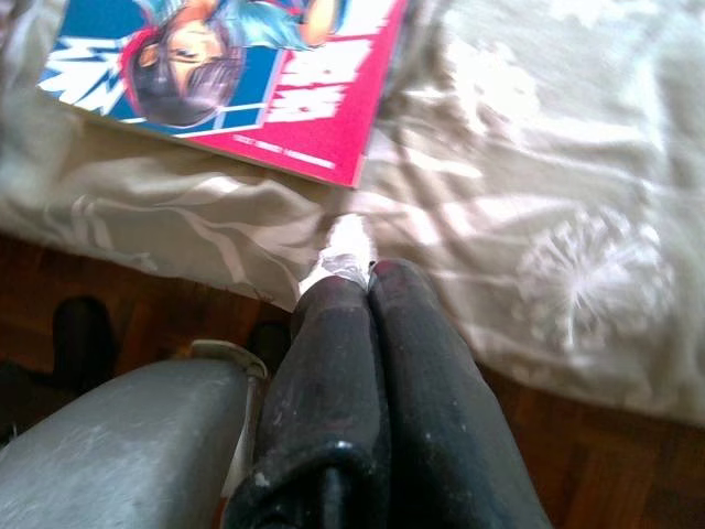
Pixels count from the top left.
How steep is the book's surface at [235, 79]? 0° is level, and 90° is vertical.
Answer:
5°
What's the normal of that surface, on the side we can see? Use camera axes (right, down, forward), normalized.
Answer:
[0.06, 0.00, -1.00]
